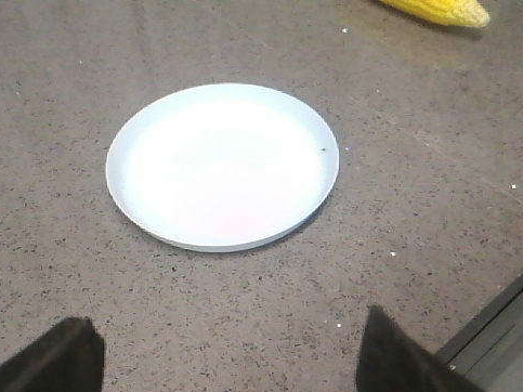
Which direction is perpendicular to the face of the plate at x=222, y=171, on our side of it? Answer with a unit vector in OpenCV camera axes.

[-0.02, -0.68, -0.74]

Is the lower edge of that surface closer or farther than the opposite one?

Closer

